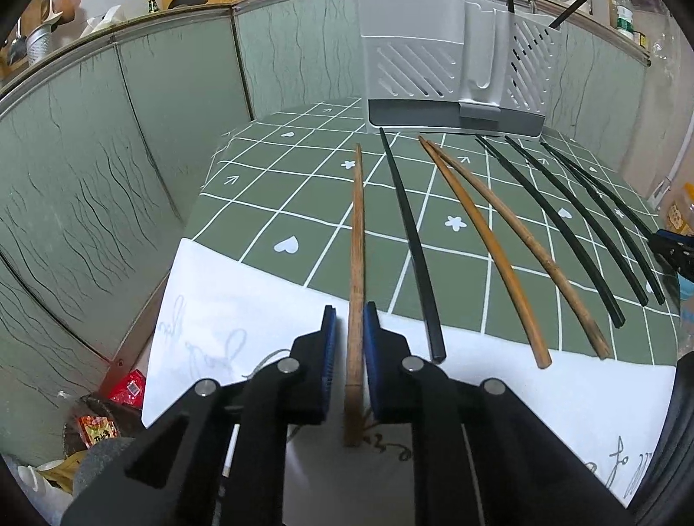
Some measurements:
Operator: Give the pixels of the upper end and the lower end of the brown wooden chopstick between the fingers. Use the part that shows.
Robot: (359, 143) and (351, 446)
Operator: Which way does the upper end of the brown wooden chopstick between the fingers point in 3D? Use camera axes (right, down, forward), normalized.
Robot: [0.04, -0.76, 0.65]
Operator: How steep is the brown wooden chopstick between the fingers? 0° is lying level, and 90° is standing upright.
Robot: 1°
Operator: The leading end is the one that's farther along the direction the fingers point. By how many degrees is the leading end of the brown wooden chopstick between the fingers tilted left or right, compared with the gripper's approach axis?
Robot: 3° right
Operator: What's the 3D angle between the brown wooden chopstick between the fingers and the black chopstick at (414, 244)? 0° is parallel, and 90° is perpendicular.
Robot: 3°
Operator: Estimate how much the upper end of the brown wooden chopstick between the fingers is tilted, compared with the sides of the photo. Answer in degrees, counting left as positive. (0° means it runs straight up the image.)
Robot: -1
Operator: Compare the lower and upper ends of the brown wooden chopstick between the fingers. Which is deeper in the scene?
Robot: The upper end
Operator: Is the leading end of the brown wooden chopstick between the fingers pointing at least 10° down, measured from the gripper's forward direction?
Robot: No
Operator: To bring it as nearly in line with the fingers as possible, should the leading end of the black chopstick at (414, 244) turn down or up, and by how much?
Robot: Turn it 32° down
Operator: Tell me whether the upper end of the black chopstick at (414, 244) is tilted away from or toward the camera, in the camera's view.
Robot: Away from the camera
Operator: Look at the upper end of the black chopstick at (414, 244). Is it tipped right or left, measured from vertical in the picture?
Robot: Left
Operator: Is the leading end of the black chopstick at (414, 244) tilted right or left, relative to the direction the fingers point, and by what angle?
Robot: 0°
